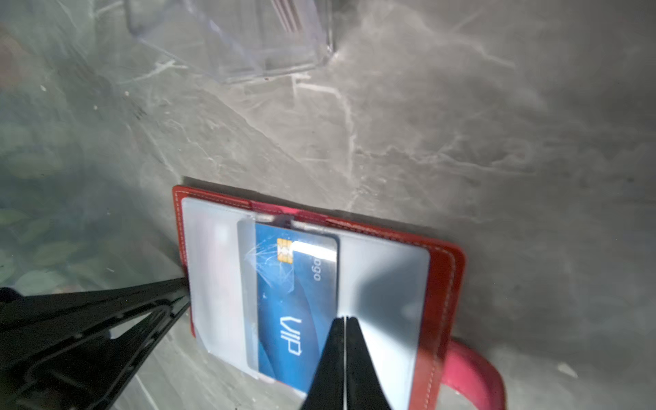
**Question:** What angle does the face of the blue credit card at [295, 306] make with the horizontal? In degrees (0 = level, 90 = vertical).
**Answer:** 3 degrees

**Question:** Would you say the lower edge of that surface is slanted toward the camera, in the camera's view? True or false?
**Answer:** false

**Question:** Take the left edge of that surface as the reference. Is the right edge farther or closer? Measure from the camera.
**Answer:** closer

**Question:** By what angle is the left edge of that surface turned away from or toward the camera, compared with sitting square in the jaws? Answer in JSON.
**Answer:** {"direction": "away", "degrees": 20}

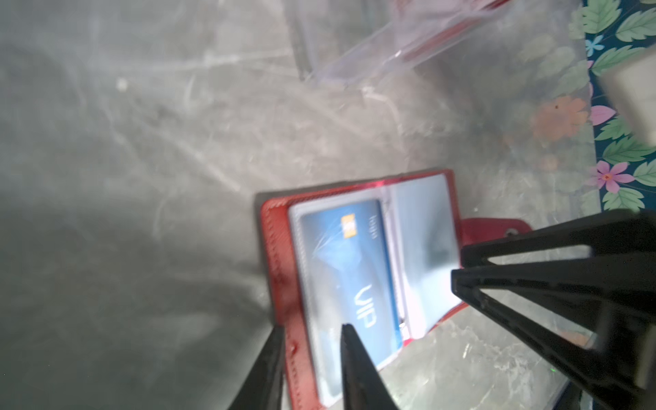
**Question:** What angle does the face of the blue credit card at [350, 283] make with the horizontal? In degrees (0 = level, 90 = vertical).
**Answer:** 2 degrees

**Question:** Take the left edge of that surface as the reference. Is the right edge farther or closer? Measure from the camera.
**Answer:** farther

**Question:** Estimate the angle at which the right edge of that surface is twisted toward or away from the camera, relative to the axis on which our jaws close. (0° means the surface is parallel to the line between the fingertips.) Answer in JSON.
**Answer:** {"direction": "away", "degrees": 27}

